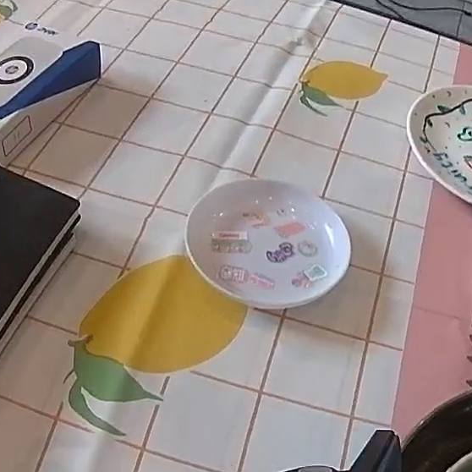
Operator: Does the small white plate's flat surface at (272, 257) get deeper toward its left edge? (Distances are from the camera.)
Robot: No.
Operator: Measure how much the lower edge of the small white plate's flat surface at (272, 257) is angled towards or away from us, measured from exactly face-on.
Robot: Towards by 40 deg.
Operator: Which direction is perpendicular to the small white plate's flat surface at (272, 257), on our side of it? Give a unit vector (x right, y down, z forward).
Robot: (0.10, -0.67, -0.74)
